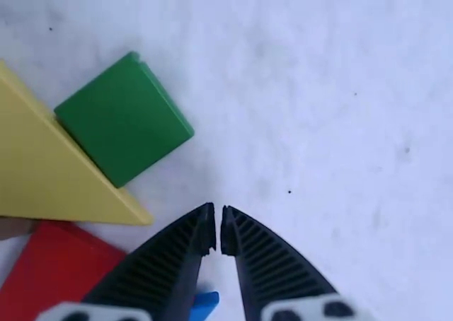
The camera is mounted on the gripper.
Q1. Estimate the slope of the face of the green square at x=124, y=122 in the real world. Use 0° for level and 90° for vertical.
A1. 1 degree

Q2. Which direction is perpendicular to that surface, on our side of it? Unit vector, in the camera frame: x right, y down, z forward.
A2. (0.02, 0.20, -0.98)

